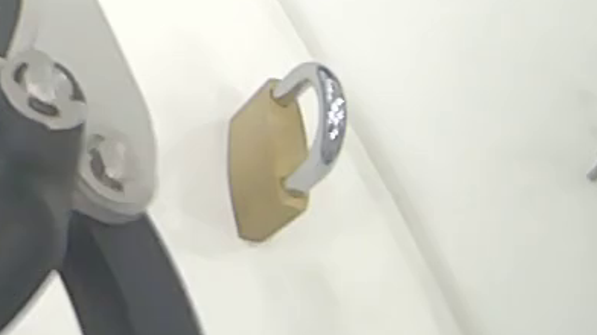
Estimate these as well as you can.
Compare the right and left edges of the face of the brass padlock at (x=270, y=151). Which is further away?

left

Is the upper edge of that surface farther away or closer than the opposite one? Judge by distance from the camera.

farther away

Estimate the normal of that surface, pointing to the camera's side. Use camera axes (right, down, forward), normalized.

[-0.88, -0.17, -0.45]

